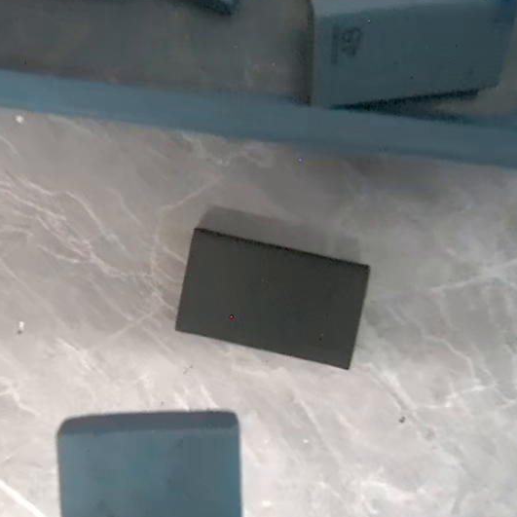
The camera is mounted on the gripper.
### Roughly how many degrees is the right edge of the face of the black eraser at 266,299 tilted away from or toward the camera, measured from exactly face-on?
3° away

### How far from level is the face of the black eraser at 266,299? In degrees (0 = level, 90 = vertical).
0°

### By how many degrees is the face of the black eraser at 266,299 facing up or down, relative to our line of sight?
6° down

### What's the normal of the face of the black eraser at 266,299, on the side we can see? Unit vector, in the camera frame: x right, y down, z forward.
(0.04, 0.04, -1.00)

